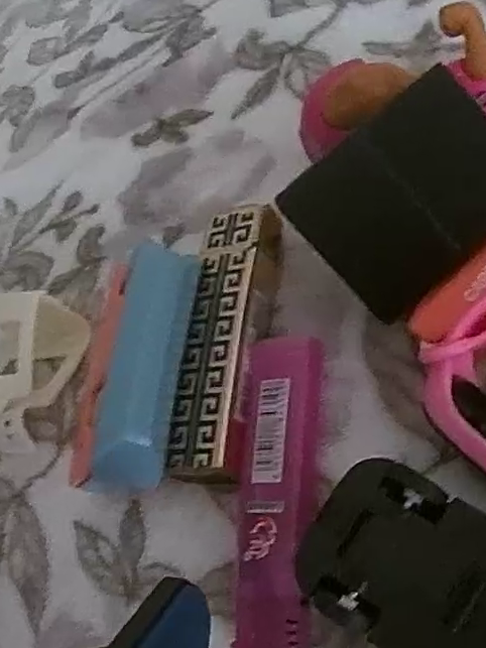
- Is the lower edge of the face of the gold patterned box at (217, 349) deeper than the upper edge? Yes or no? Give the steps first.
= Normal (right, down, forward): [-0.45, -0.44, -0.78]
Result: no
